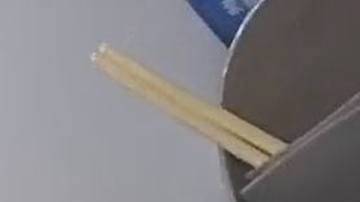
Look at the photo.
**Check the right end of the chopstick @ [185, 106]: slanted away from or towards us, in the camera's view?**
away

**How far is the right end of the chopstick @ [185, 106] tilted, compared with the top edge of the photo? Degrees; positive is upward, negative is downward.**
-31

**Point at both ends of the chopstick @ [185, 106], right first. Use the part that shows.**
[278, 160] and [93, 51]

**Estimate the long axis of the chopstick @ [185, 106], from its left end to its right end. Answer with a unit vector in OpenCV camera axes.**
[0.85, 0.49, 0.16]

